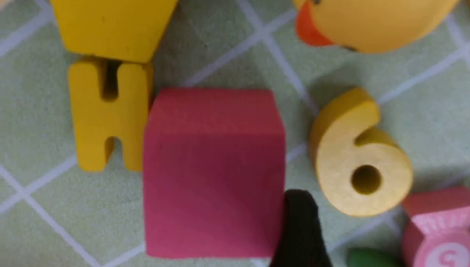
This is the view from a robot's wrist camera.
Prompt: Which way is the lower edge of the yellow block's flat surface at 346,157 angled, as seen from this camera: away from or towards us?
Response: Away.

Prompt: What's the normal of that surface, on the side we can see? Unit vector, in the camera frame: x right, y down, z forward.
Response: (0.03, 0.39, -0.92)

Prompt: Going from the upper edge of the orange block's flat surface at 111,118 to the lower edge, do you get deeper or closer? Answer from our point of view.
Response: Deeper.

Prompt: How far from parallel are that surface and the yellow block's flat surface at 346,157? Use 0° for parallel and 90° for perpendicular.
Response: 3°.

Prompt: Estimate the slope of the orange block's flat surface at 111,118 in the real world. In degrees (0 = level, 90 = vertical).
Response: 3°.

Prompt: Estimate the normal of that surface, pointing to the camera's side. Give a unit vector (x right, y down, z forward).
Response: (-0.02, 0.38, -0.93)

